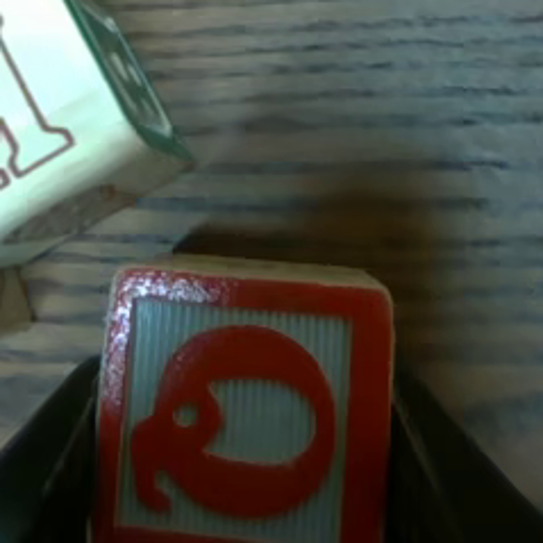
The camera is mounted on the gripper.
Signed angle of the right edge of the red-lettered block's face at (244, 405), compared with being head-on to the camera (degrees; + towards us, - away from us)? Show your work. Normal (right, down, forward): x=-0.02, y=0.05, z=-1.00
Result: 3
